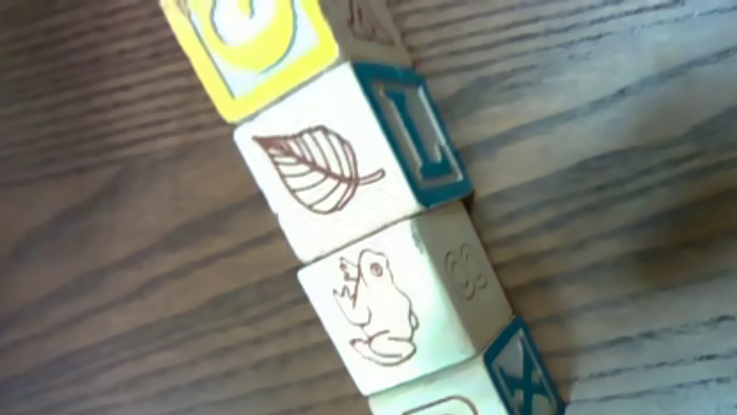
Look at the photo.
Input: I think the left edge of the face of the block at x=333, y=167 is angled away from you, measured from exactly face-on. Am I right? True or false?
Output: True
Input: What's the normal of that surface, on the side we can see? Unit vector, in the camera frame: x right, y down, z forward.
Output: [-0.49, 0.15, -0.86]
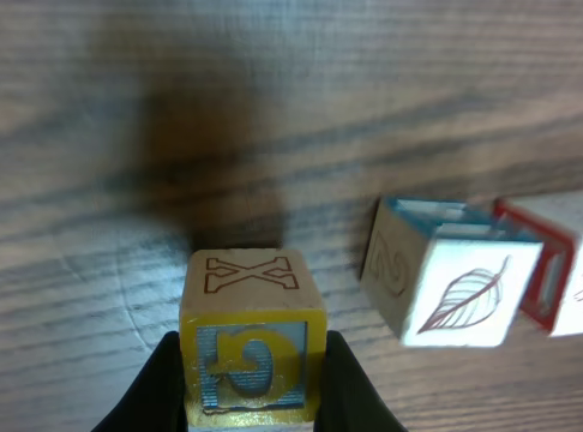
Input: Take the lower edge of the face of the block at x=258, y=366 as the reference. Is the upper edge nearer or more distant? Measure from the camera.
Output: Nearer
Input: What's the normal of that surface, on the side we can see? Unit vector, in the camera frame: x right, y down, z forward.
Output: [0.16, 0.27, -0.95]
